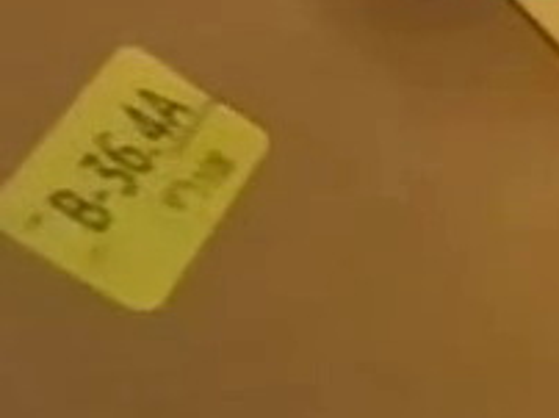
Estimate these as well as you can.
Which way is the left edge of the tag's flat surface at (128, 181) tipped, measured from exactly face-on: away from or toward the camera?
toward the camera
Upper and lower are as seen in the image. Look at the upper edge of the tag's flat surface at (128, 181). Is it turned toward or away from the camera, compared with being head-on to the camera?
away from the camera
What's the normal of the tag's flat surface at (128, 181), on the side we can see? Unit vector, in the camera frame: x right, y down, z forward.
(0.59, -0.49, -0.65)
